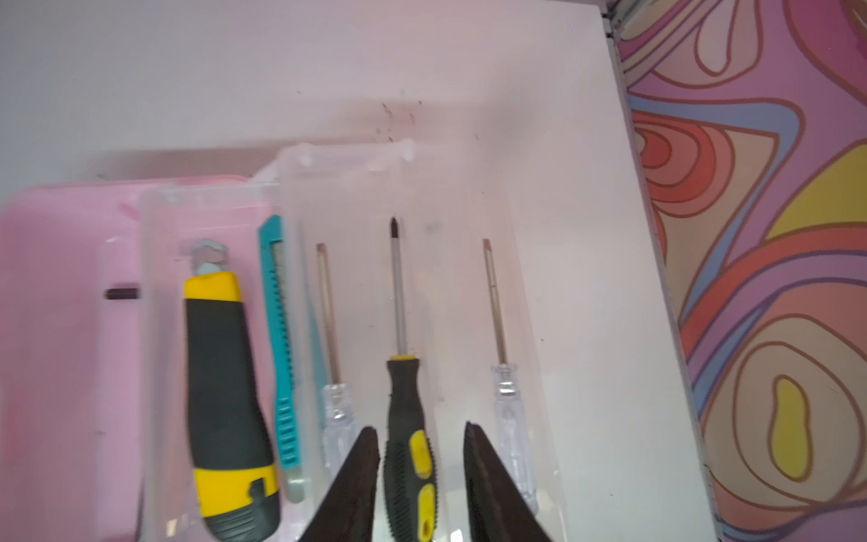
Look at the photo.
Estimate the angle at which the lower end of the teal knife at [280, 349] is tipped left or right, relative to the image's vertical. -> right by 5°
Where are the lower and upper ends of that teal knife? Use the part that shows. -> [294, 504] and [268, 215]
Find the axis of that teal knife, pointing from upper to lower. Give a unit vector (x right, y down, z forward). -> x=0.18, y=0.97, z=-0.16
